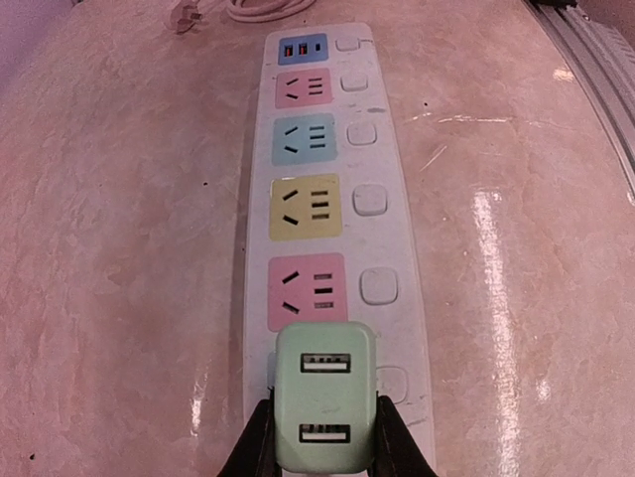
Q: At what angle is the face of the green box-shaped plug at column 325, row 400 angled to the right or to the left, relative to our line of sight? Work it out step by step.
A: Normal (right, down, forward): (-0.03, -0.39, -0.92)
Result: 0 deg.
